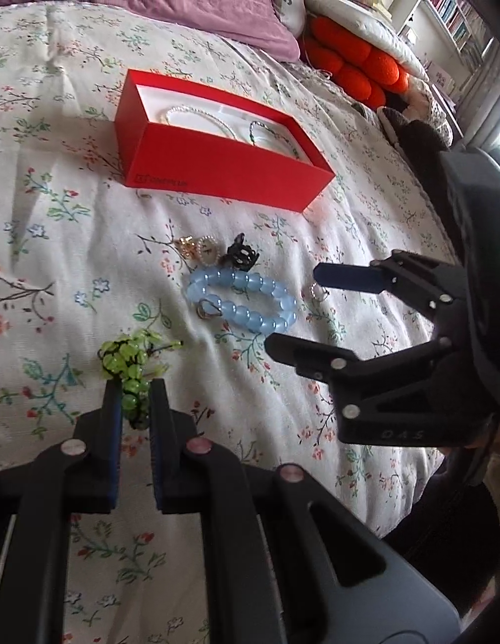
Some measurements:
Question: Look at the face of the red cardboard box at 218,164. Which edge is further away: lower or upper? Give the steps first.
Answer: Normal (right, down, forward): x=0.27, y=0.92, z=-0.28
Result: the lower edge

